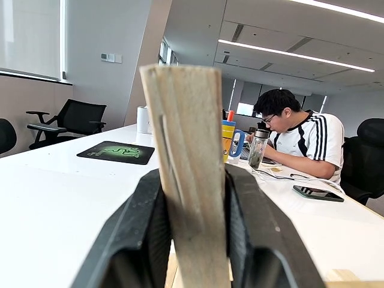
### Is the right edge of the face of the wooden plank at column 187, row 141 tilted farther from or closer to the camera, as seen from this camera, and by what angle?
Closer by 4°.

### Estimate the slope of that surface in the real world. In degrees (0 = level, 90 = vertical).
86°.

